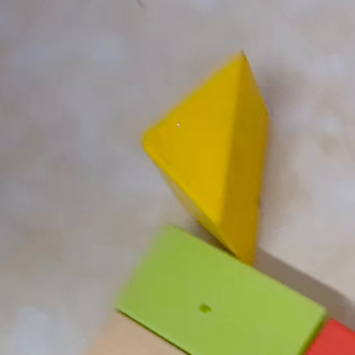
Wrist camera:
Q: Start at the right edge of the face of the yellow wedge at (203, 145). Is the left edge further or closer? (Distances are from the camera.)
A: further
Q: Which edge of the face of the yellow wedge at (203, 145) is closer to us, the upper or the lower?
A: lower
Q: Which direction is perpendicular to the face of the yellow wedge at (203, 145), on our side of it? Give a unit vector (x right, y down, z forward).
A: x=-0.35, y=-0.56, z=-0.75
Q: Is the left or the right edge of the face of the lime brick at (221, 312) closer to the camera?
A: right
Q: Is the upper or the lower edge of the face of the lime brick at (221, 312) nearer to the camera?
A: lower
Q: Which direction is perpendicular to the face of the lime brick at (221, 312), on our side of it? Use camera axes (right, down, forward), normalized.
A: x=-0.38, y=-0.56, z=-0.74
